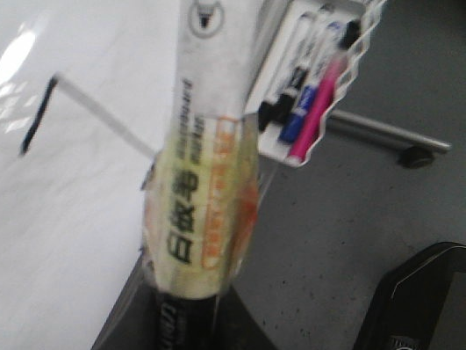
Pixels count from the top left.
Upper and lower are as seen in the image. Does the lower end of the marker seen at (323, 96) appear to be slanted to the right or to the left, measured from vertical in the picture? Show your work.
Ends: lower (294, 164); upper (356, 20)
Result: Left.
